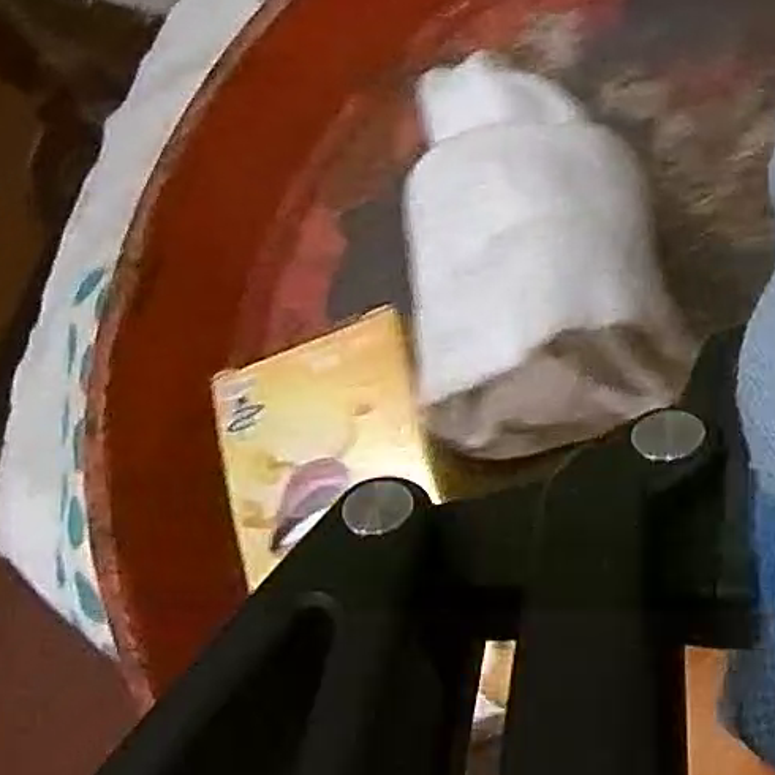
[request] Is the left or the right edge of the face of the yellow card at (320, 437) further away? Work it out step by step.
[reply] Normal (right, down, forward): [-0.48, -0.33, -0.81]
Result: left
